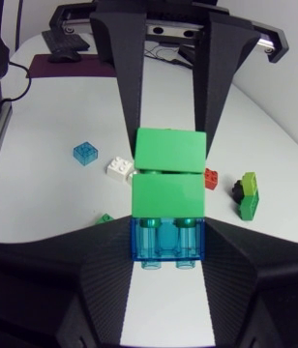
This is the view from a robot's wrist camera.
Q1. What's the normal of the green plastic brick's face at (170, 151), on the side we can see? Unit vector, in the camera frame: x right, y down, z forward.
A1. x=-0.01, y=-0.07, z=-1.00

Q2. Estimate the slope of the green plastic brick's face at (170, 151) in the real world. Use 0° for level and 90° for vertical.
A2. 42°.

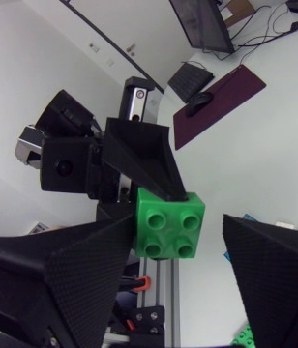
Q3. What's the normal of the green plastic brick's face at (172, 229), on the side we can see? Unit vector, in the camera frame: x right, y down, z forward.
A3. x=-0.06, y=0.19, z=-0.98

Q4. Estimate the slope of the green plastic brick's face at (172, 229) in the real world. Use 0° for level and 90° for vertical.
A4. 68°.

